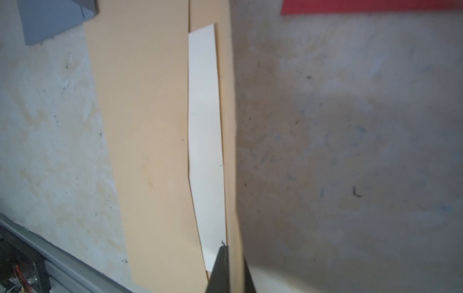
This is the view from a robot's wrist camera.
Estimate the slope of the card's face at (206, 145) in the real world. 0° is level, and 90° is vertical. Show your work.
Normal (right, down, forward): (-0.35, 0.18, -0.92)
Up: (-0.39, 0.17, -0.91)
Result: 2 degrees
